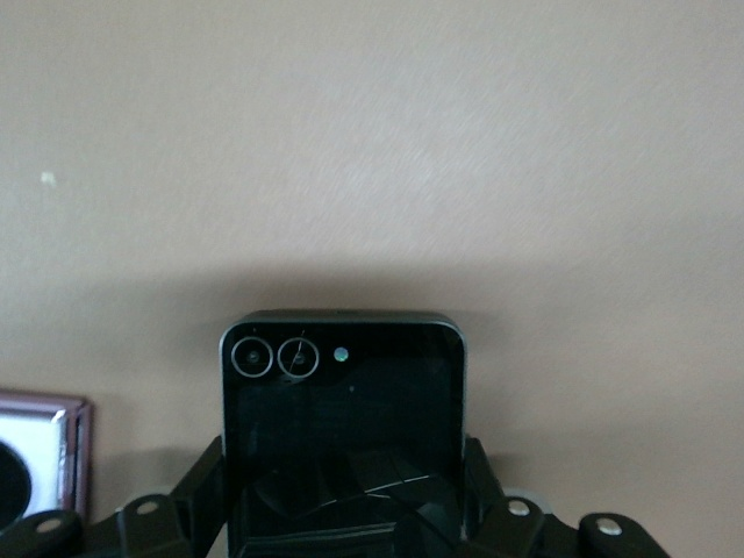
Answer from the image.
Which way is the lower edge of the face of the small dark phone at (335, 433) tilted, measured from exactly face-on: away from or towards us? away from us
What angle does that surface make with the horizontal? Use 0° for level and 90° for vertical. 1 degree
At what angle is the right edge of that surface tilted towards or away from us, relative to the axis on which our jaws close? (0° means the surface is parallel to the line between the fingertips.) 2 degrees away from us
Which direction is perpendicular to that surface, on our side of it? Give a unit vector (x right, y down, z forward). (0.02, 0.07, -1.00)
